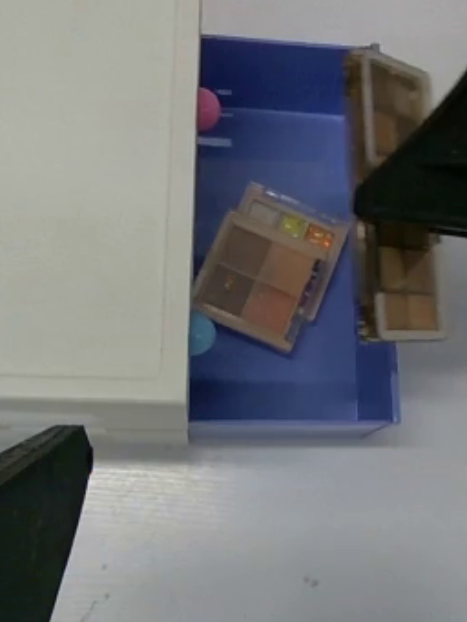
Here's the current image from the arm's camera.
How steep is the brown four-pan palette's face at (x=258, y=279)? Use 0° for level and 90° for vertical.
3°
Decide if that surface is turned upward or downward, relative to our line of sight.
up
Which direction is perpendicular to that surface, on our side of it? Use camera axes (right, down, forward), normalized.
[0.10, -0.27, -0.96]
